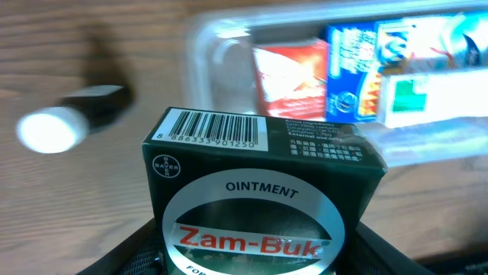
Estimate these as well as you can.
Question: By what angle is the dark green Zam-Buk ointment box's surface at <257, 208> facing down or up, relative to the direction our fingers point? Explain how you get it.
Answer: Normal (right, down, forward): [-0.04, 0.45, -0.89]
Fingers: [0.01, -0.44, 0.90]
Result: Down by 1 degree.

